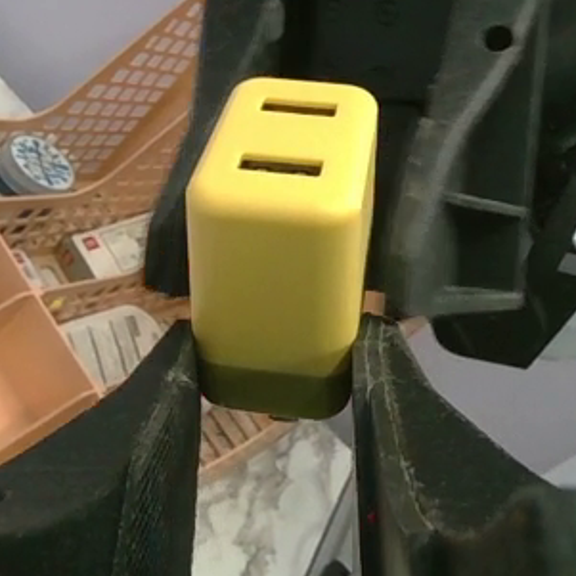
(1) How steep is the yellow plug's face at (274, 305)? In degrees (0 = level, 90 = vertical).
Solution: 87 deg
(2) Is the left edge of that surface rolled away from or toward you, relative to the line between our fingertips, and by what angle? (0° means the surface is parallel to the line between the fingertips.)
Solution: Away by 5 deg
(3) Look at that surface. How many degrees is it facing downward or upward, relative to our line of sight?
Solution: Down by 38 deg
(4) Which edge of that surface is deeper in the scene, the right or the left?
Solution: Left
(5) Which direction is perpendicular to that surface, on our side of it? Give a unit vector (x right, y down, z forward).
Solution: x=-0.11, y=0.59, z=-0.80
